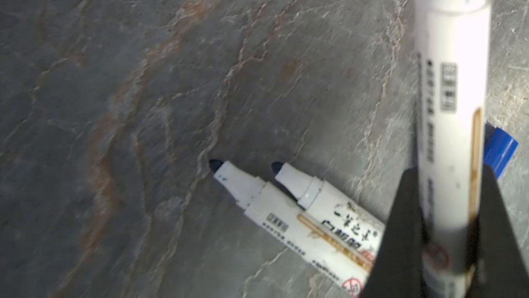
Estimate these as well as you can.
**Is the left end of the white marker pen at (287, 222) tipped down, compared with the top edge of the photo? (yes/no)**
No

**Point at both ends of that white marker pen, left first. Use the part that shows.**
(210, 160) and (364, 285)

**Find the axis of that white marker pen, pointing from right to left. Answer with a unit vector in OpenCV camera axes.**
[-0.77, -0.64, 0.07]

